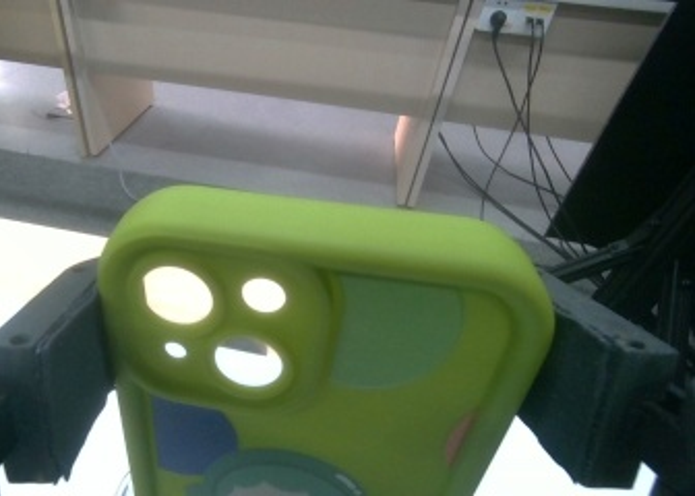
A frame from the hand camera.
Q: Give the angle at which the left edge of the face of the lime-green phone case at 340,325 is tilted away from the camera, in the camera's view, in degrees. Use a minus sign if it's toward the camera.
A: -2
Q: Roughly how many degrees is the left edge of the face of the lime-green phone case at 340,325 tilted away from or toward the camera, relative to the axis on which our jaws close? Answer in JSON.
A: {"direction": "away", "degrees": 8}
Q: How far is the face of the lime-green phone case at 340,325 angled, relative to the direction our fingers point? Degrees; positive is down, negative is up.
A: 6
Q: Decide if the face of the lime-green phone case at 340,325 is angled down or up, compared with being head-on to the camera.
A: down
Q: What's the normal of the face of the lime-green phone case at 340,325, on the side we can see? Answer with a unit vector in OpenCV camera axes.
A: [0.05, 0.41, -0.91]
